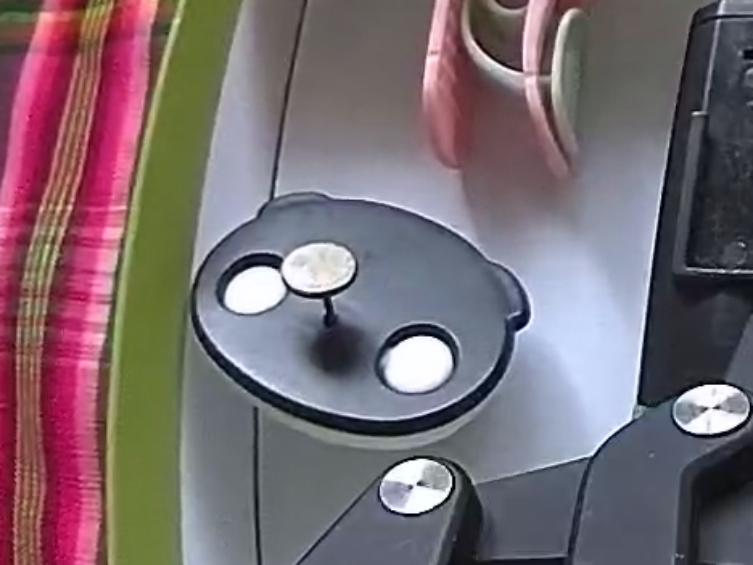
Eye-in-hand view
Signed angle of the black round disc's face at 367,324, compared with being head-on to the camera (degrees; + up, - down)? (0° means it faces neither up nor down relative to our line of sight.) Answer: 41
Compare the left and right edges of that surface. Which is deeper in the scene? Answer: Left.
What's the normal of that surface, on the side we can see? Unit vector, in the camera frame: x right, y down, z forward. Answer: (-0.09, -0.69, -0.72)
